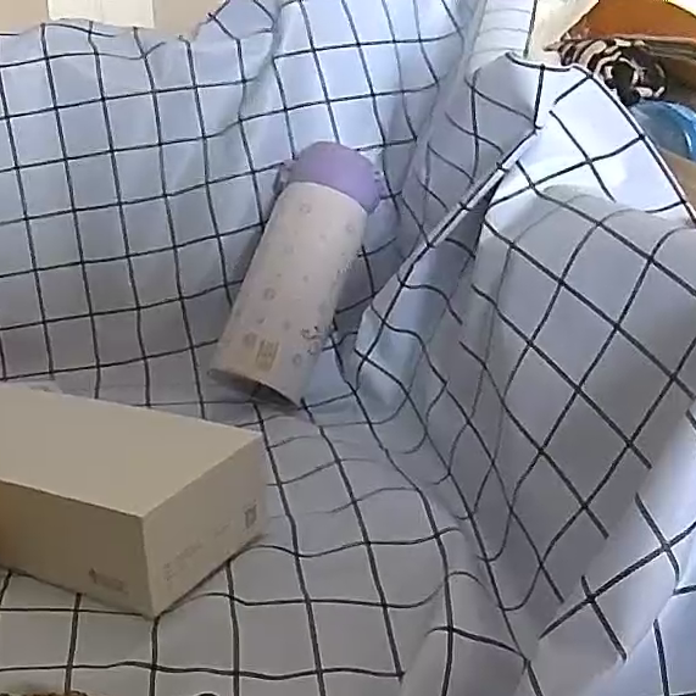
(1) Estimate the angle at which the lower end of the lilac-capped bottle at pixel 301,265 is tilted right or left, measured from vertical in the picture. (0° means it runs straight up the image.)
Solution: left by 21°
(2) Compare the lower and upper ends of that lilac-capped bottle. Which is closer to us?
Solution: the lower end
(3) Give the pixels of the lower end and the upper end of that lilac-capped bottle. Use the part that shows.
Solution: 255,386 and 347,147
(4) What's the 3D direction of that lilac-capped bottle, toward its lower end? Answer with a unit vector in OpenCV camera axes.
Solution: [-0.34, 0.89, -0.31]
